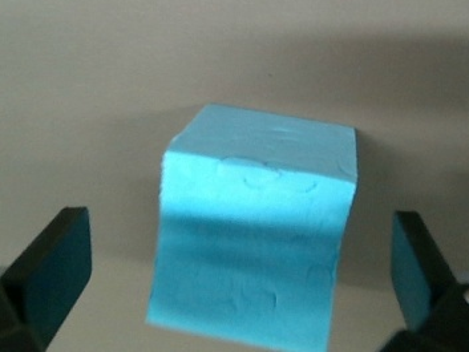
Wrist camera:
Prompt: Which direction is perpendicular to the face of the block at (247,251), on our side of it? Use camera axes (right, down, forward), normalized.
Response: (-0.21, 0.38, -0.90)

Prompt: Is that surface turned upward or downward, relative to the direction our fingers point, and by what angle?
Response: 1° down

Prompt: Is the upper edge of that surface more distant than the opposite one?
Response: no

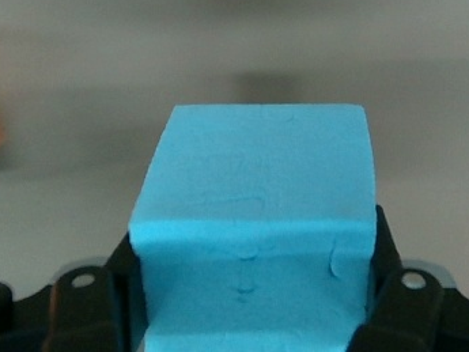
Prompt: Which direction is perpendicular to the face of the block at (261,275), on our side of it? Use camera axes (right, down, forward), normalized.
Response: (-0.10, 0.43, -0.90)

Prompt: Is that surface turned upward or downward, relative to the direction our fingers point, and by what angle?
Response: 5° down

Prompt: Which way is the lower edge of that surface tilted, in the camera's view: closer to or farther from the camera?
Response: farther

